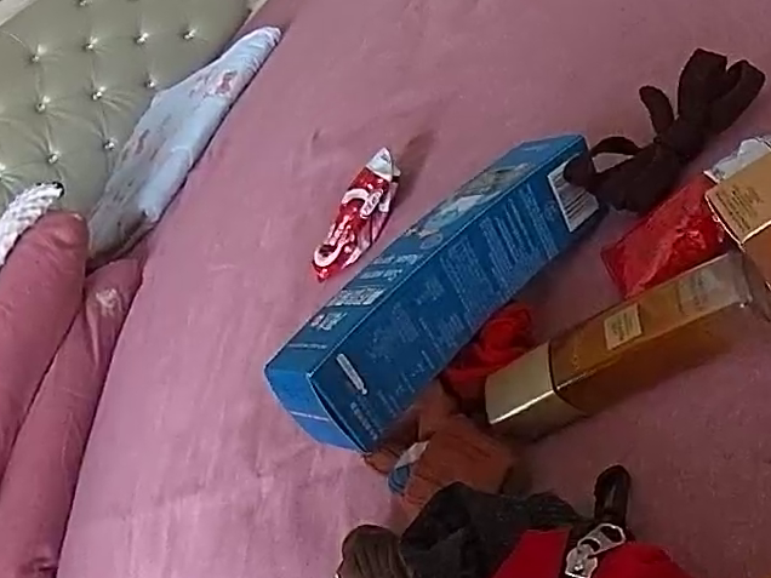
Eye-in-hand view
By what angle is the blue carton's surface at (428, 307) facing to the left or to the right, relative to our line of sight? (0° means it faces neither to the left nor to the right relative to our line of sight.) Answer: to the right by 35 degrees
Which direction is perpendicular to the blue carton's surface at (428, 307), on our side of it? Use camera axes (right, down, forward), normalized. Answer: [0.52, -0.01, -0.85]
